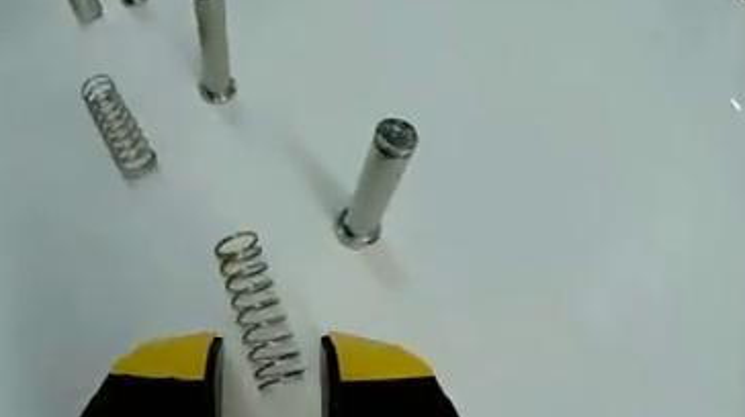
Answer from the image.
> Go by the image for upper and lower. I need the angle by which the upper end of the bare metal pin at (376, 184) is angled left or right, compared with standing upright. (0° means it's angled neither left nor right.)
0°
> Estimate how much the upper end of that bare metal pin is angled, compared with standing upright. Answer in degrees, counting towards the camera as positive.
-3
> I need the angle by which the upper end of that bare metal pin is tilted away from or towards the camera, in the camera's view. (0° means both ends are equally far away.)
54° towards
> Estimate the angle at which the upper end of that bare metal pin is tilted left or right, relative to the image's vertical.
22° right
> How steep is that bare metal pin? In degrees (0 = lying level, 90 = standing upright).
87°
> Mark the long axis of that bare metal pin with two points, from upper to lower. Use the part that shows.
(401, 119) and (349, 247)
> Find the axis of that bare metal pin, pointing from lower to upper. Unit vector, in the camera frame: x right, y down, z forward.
[0.23, -0.52, -0.82]
